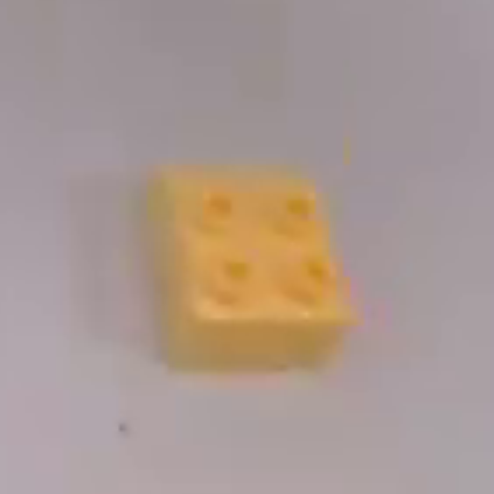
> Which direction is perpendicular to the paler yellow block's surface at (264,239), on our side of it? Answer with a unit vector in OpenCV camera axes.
x=0.23, y=-0.62, z=-0.75
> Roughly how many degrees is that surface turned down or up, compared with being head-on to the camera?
Up by 40°.
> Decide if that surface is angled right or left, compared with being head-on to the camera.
Right.
